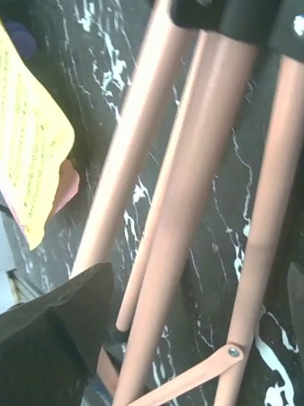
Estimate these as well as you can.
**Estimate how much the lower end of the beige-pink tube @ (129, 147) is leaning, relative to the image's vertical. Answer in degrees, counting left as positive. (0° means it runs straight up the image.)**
19

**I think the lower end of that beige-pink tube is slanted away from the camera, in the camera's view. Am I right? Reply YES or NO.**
YES

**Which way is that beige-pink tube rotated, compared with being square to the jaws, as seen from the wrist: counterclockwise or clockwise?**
Clockwise.

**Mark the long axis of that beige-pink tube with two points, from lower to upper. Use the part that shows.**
(83, 280) and (179, 4)

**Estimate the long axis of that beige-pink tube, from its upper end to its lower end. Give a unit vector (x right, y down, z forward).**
[-0.33, 0.77, 0.54]

